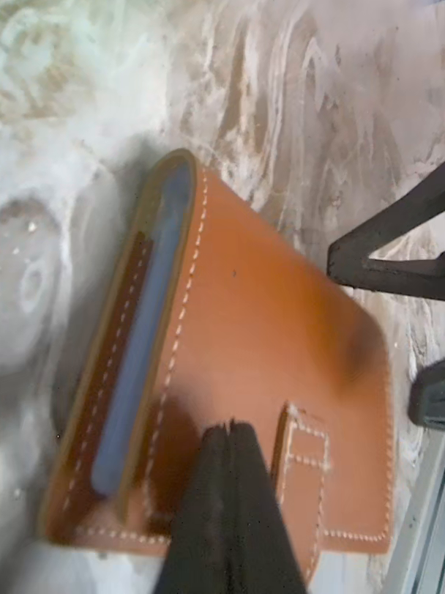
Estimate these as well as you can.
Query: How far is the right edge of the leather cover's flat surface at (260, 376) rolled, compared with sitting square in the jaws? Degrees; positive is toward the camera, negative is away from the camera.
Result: -52
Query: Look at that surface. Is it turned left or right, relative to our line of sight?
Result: right
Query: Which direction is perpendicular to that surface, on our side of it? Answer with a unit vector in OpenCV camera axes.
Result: x=0.78, y=-0.05, z=-0.63
